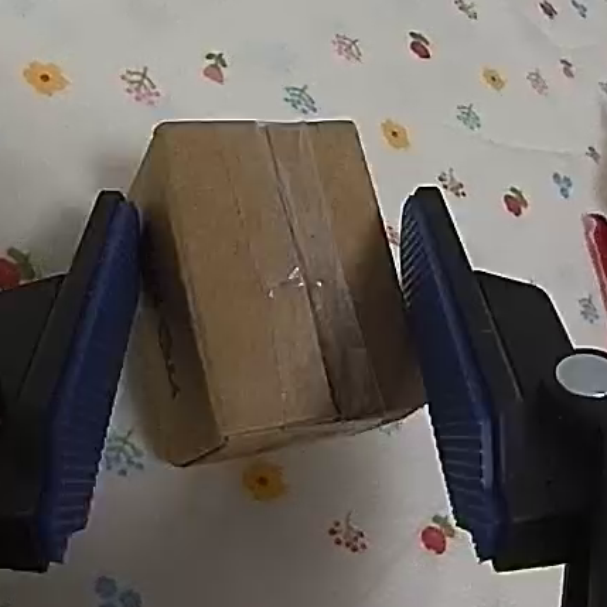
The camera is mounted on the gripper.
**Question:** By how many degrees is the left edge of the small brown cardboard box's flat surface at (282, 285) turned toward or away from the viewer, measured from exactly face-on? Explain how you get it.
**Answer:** Normal (right, down, forward): x=0.35, y=-0.34, z=-0.88
Result: toward the viewer by 20°

